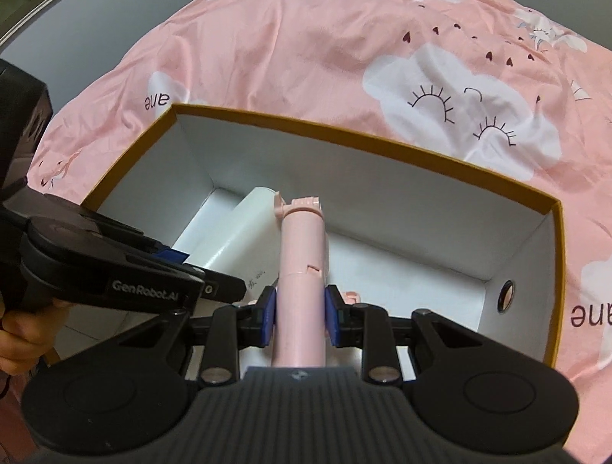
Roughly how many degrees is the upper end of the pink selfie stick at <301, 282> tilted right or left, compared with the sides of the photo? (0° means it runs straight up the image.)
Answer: right by 2 degrees
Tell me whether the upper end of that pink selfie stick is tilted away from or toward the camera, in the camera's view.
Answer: away from the camera
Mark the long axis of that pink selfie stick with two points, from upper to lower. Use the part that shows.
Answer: <304, 195> and <298, 368>
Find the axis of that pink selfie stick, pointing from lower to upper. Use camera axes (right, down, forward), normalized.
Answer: x=0.02, y=-0.77, z=0.63
